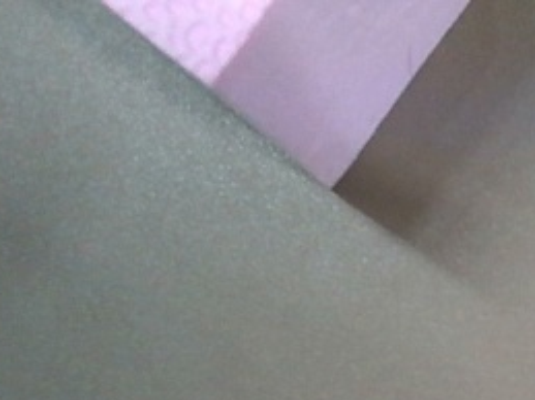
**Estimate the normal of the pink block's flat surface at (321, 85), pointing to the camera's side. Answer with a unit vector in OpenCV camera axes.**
[0.72, 0.57, -0.39]

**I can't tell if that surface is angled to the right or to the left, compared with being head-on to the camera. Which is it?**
Right

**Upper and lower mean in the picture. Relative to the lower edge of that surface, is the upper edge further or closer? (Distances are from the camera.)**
Closer

